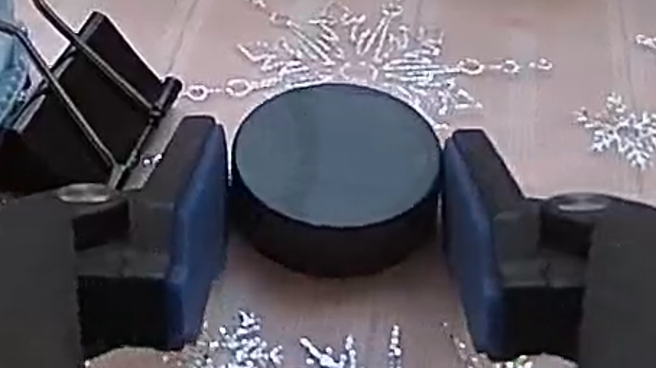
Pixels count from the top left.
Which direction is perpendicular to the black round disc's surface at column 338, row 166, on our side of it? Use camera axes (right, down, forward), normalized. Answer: [0.03, -0.32, -0.95]
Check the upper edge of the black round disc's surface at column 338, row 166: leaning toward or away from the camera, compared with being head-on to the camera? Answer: Away from the camera.
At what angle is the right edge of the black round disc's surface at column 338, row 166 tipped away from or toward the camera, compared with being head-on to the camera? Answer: 2 deg away from the camera.
